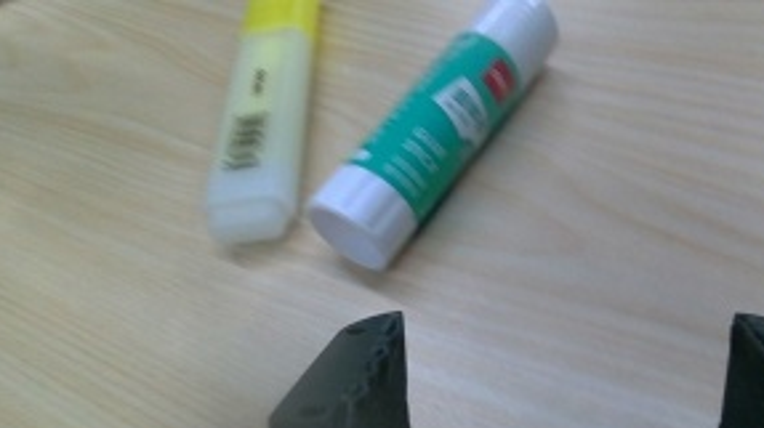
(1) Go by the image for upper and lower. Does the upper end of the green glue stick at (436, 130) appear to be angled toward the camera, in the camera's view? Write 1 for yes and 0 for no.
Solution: 0
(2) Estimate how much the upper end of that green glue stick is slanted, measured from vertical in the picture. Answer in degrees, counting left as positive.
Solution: -40
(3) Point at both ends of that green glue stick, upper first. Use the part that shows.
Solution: (543, 3) and (337, 249)
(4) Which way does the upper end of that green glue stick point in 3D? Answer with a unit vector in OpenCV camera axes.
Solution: (0.59, -0.72, 0.37)
